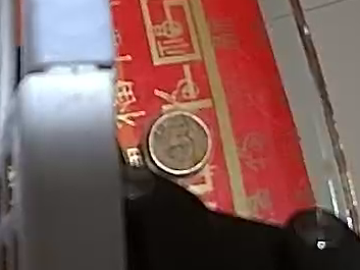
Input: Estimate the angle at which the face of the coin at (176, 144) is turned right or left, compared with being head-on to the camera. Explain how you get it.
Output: Normal (right, down, forward): [0.29, -0.30, -0.91]
Result: Right by 18°.
